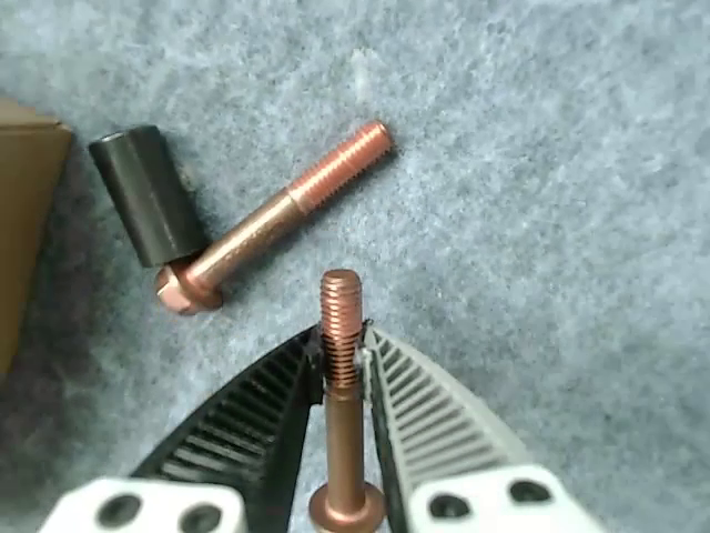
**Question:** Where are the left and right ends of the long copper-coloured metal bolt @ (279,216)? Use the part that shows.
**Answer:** (167,307) and (386,129)

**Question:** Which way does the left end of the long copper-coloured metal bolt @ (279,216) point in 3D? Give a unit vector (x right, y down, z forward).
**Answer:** [-0.78, 0.60, 0.18]

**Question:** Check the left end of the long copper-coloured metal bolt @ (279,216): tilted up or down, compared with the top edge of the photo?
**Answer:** down

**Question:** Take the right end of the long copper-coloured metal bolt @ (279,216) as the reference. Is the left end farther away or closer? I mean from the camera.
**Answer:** farther away

